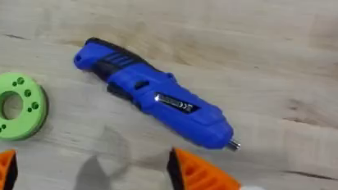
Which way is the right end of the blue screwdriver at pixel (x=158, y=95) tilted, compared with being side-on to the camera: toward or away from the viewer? Toward.
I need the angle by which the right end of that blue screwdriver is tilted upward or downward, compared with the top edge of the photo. Down by 35°.
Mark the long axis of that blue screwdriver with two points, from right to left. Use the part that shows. (x=237, y=150) and (x=83, y=43)
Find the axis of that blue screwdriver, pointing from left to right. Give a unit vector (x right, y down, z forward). x=0.81, y=0.58, z=-0.11
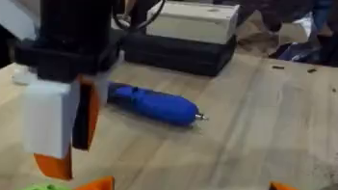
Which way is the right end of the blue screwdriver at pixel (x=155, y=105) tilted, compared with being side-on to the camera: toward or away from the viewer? Toward.
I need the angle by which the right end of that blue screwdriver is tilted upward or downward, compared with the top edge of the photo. Down by 15°.
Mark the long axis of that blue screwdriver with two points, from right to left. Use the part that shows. (x=205, y=119) and (x=107, y=92)
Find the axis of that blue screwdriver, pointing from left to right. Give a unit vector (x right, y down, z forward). x=0.87, y=0.23, z=-0.43
